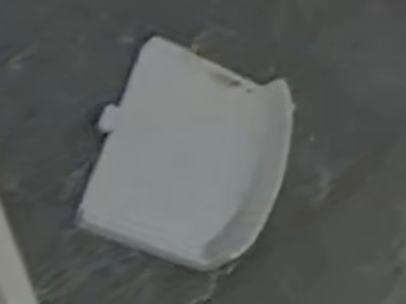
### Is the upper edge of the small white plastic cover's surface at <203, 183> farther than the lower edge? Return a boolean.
True

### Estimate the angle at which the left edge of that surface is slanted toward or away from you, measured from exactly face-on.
36° toward

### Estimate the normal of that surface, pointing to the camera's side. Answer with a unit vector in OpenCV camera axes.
[0.56, -0.31, -0.77]

